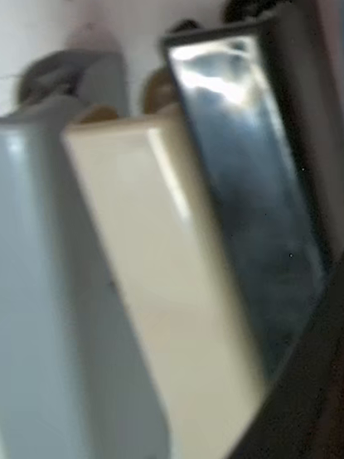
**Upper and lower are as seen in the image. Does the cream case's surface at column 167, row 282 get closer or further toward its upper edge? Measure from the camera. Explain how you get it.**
Normal (right, down, forward): [-0.40, 0.56, -0.72]
Result: closer

